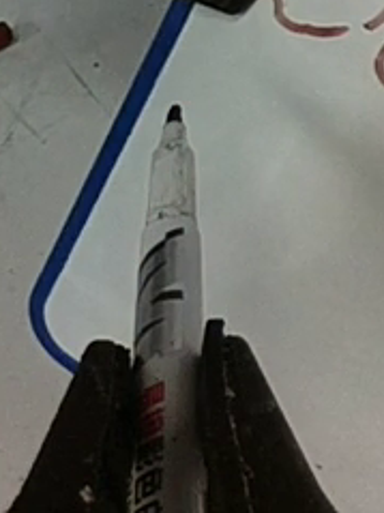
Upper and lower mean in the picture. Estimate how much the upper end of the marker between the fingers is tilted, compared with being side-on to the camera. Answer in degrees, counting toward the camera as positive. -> -46
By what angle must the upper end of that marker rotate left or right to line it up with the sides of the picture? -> Turn it 1 degree left.
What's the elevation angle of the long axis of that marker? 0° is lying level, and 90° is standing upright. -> 23 degrees.
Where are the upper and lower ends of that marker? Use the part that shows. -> (173,106) and (165,512)
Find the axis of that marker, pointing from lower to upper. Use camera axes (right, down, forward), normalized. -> [-0.01, -0.70, 0.72]
